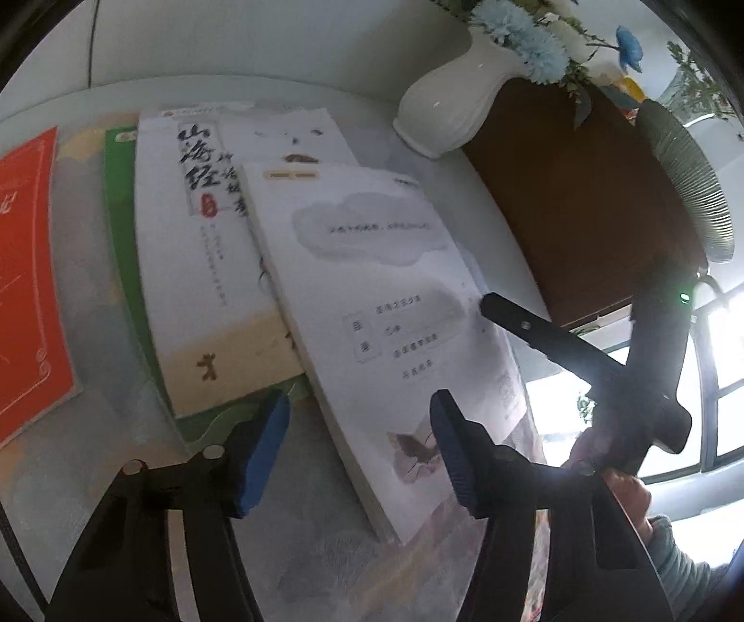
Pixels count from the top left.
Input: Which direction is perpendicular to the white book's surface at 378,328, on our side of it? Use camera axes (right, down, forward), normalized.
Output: (0.53, -0.36, -0.77)
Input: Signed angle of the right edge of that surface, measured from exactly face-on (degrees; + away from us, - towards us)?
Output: 35
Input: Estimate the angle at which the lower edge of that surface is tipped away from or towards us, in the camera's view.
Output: 22° towards us.
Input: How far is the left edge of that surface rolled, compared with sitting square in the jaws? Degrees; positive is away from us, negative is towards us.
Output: -29
